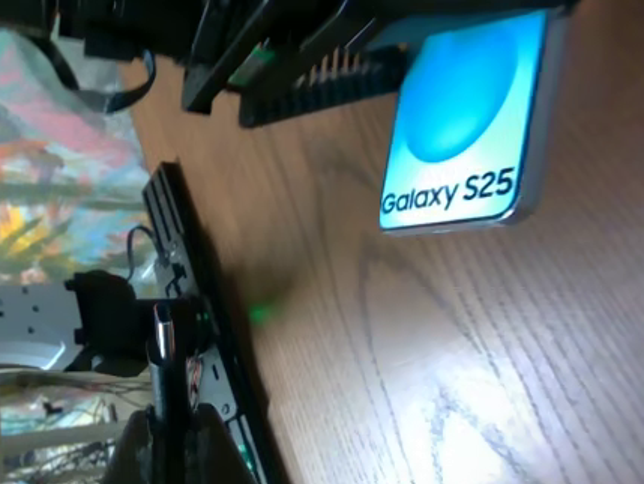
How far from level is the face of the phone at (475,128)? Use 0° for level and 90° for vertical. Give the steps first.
Normal (right, down, forward): x=-0.85, y=-0.18, z=-0.50
Up: x=-0.66, y=-0.06, z=-0.75
Result: 19 degrees.
